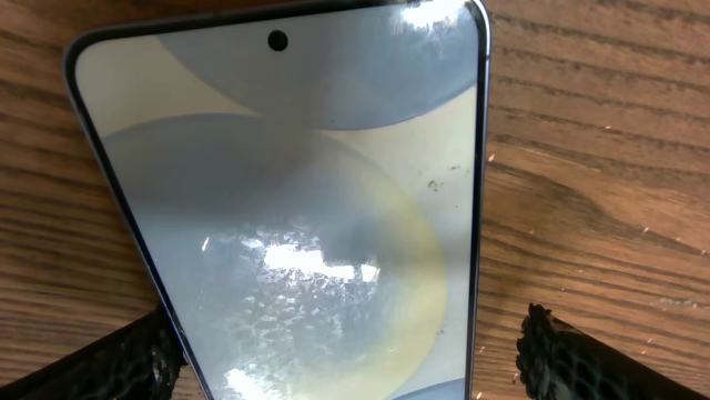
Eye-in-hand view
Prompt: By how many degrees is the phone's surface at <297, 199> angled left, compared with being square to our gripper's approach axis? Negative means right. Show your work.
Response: Normal (right, down, forward): (0.09, 0.44, -0.89)
Fingers: (0.00, -0.44, 0.90)
Result: -5

